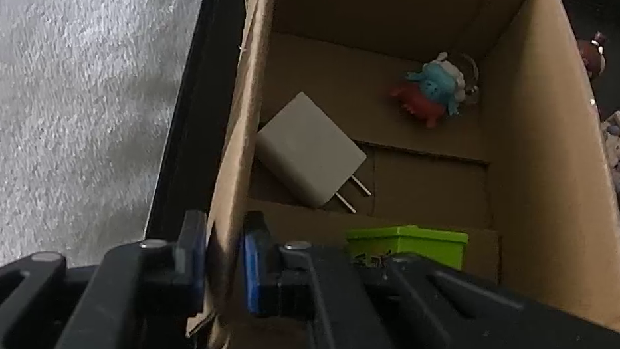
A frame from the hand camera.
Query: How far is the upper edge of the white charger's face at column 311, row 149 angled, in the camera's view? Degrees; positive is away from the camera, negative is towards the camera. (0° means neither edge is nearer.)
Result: 16
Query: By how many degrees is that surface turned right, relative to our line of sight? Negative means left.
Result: 20
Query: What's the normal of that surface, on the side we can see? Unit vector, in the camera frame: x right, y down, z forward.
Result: x=0.33, y=-0.21, z=-0.92
